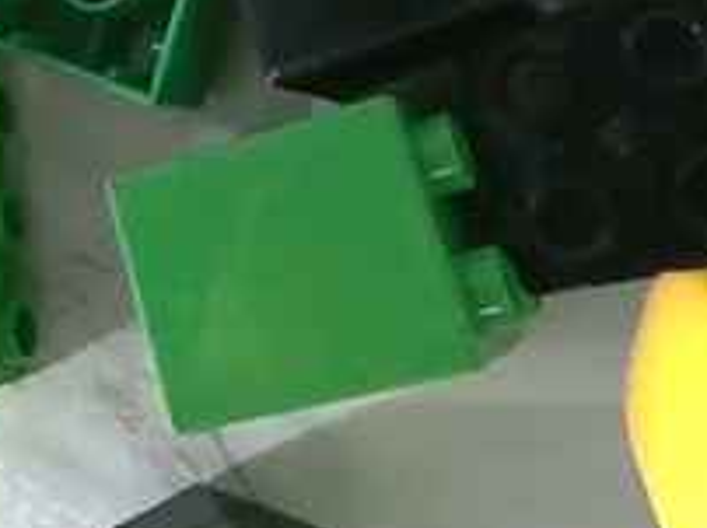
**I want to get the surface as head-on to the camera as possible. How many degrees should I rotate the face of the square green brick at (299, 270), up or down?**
Turn it 5 deg up.

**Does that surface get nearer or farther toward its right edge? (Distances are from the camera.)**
Nearer.

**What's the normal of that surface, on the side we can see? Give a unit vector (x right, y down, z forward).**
(-0.23, 0.08, -0.97)

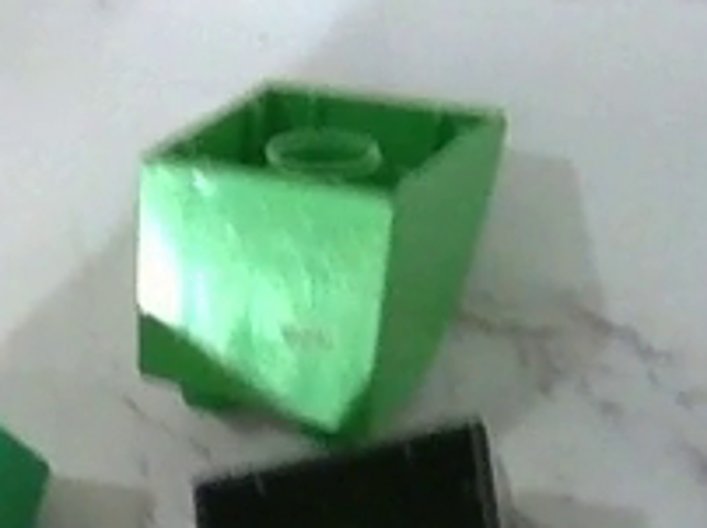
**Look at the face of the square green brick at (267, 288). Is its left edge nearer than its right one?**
No.

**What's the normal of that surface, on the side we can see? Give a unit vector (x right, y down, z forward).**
(-0.40, 0.34, -0.85)

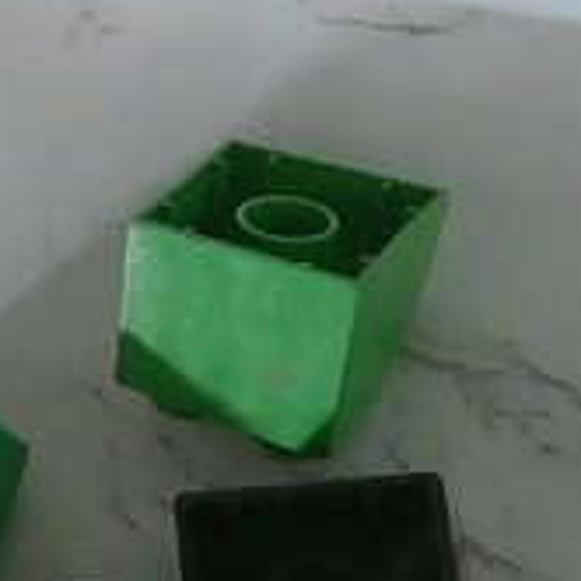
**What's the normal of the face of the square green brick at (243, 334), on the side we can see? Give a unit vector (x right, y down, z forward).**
(-0.38, 0.44, -0.81)

